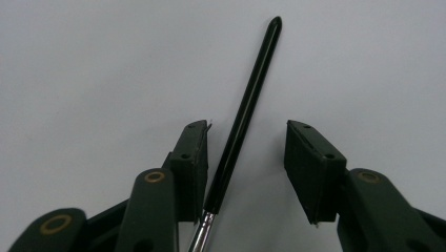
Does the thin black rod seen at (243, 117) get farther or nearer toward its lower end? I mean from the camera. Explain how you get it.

Ends: lower (210, 212); upper (278, 17)
Axis, upper to lower (right, down, forward): [-0.34, 0.93, -0.13]
Result: Nearer.

